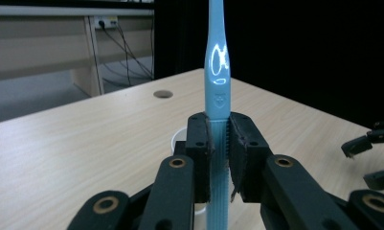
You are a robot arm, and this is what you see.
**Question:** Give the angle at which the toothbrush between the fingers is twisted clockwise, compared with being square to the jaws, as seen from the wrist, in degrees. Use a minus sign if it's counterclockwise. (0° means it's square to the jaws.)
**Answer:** -1

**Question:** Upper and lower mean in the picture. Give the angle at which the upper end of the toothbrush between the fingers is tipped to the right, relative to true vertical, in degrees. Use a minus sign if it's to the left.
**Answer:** -12

